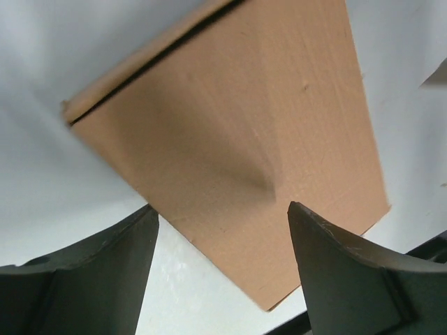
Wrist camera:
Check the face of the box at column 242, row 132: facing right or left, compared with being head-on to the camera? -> right
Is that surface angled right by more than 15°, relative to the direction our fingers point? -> yes
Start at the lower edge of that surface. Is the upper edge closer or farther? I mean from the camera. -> closer
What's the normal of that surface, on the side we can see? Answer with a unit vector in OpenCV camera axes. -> (0.42, 0.36, -0.83)
